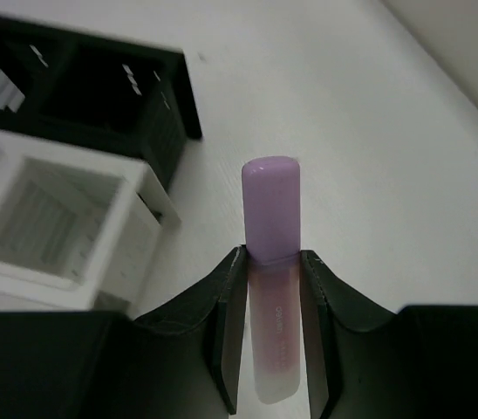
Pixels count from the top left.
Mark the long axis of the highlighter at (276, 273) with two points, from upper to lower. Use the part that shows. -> (275, 156) and (276, 403)
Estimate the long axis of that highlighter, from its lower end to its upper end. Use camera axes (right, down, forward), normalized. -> x=-0.04, y=-0.95, z=-0.31
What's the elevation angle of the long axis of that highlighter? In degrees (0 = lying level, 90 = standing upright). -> 39°.
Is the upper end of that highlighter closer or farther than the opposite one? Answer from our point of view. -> Closer.
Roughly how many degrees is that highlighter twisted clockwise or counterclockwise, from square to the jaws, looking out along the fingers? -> 0°.
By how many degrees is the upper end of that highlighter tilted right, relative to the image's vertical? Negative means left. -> 0
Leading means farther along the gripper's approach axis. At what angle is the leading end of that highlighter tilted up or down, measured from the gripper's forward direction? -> 59° up.
